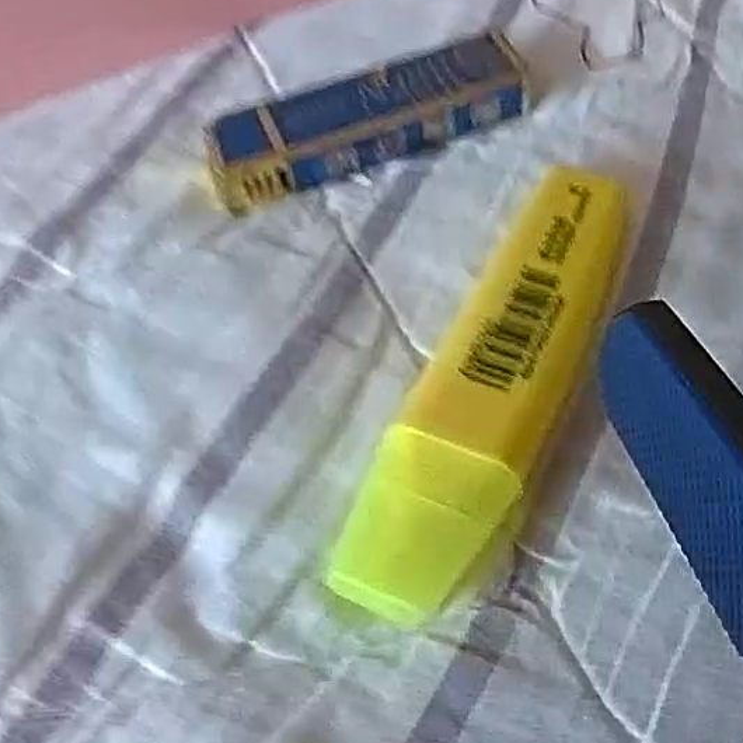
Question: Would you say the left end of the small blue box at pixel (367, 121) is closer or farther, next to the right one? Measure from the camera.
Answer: Closer

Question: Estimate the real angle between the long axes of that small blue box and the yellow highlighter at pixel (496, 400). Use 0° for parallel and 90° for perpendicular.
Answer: 43°

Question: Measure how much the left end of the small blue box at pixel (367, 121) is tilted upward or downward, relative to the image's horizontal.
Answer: Downward by 18°

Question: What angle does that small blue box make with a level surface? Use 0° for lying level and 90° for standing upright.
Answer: 1°

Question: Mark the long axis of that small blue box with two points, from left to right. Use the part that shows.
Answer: (206, 172) and (526, 69)

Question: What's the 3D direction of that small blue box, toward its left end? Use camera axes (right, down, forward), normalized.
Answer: (-0.94, 0.33, -0.13)

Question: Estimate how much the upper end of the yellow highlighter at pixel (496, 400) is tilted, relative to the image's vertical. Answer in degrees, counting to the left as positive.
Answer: -26

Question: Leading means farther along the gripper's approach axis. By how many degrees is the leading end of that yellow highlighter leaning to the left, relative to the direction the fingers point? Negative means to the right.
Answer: -36

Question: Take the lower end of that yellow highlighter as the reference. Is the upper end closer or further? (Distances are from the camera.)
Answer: Further

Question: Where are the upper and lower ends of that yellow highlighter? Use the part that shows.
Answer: (597, 170) and (375, 619)

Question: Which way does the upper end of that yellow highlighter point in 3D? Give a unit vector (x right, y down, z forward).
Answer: (0.46, -0.76, 0.46)

